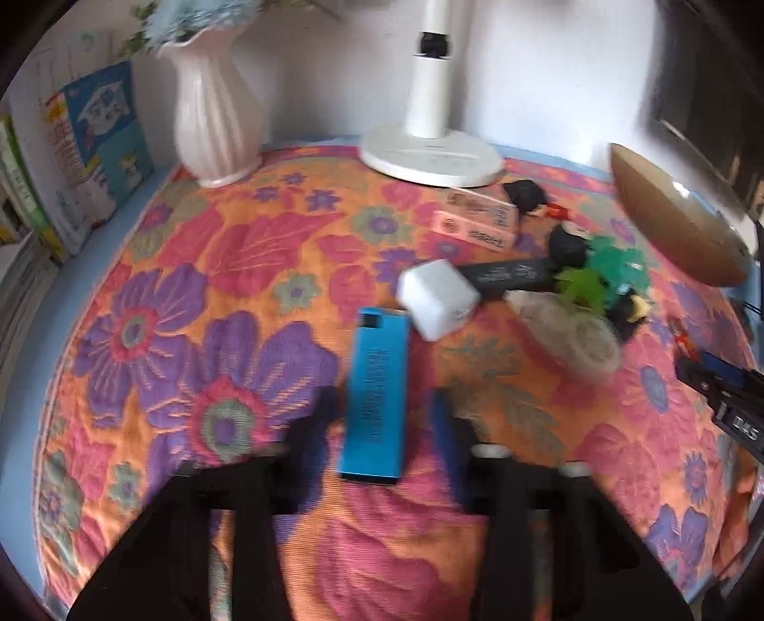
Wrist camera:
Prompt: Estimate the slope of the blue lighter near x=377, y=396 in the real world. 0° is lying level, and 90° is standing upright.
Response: 1 degree.

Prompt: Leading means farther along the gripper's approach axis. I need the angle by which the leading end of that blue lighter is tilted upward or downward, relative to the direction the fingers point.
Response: Up by 40 degrees.

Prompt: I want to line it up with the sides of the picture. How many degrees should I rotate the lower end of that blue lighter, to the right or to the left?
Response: Turn it right by 4 degrees.

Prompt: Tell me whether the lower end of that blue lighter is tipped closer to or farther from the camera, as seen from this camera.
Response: Closer.

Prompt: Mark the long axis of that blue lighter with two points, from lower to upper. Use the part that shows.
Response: x=371, y=483 and x=382, y=308

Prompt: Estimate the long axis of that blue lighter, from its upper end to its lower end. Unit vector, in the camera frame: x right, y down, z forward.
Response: x=-0.05, y=0.80, z=-0.60

